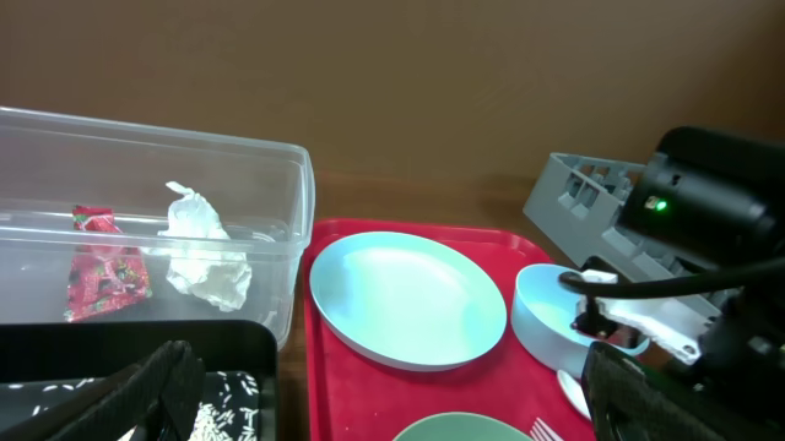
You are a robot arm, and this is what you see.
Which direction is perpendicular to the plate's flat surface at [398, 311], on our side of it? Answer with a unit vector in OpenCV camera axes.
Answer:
x=0.21, y=-0.85, z=-0.48
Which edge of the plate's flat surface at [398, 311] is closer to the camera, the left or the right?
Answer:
the left edge
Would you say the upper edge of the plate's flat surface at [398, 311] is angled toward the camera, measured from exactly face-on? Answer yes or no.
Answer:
no
